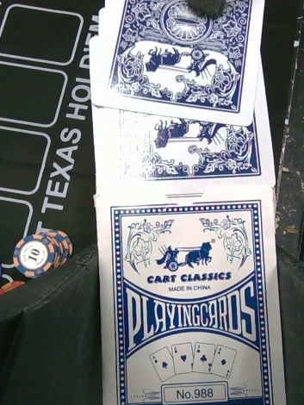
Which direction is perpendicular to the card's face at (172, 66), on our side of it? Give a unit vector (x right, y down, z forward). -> (-0.13, -0.17, -0.98)
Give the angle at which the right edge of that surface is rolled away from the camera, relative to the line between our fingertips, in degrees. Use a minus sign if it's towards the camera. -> -1
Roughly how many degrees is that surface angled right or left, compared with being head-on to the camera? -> Left by 4 degrees
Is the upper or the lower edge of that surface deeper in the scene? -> The upper edge
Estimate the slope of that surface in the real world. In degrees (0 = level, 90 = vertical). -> 4 degrees
